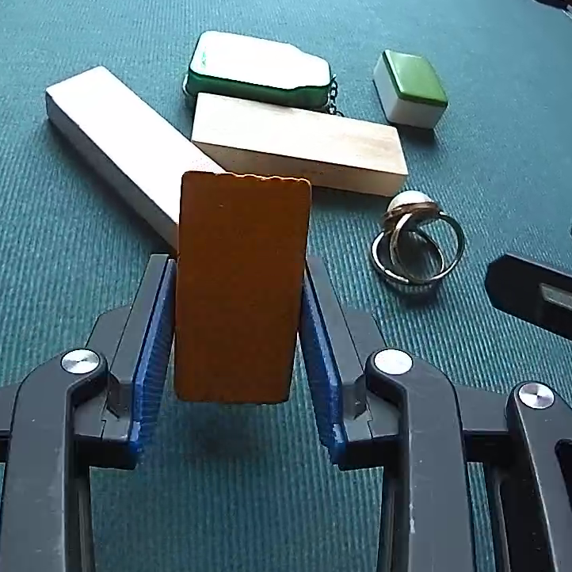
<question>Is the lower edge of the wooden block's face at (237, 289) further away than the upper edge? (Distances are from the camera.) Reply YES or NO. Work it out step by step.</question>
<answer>Normal (right, down, forward): [0.12, 0.31, -0.94]
Result: YES</answer>
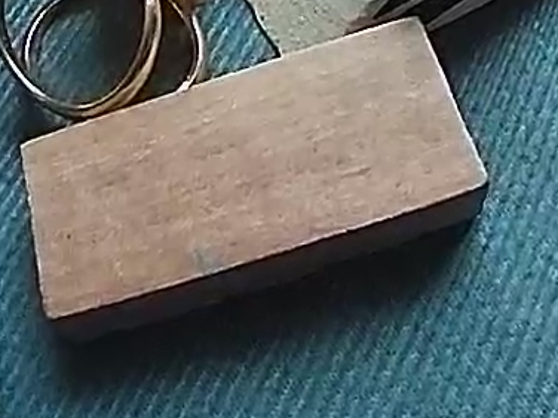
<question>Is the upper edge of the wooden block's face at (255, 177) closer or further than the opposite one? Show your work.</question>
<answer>Normal (right, down, forward): [-0.16, -0.37, -0.91]
Result: further</answer>
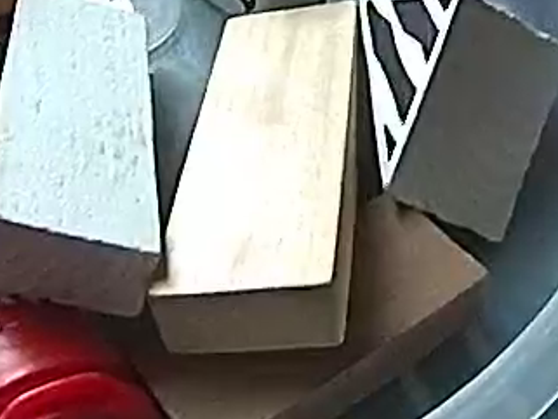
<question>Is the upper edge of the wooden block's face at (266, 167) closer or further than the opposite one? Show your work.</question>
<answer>Normal (right, down, forward): [-0.22, -0.76, -0.61]
Result: further</answer>
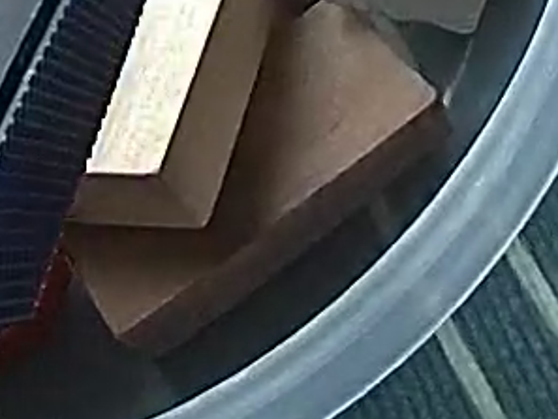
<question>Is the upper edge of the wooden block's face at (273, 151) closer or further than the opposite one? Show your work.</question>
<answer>Normal (right, down, forward): [-0.23, -0.33, -0.91]
Result: further</answer>
